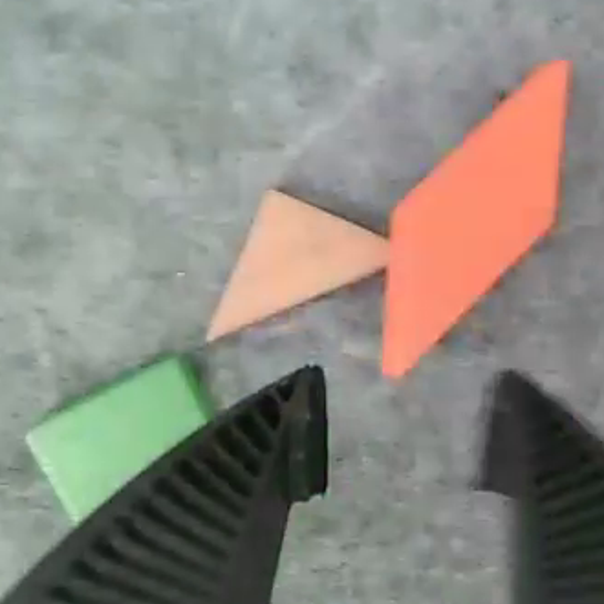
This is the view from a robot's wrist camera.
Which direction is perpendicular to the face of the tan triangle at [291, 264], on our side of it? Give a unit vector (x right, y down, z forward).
(0.00, 0.22, -0.98)
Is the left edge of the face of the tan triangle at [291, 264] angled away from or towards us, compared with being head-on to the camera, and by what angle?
1 degree away from us
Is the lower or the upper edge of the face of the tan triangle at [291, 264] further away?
the lower edge
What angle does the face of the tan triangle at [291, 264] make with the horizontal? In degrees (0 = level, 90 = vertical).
2 degrees
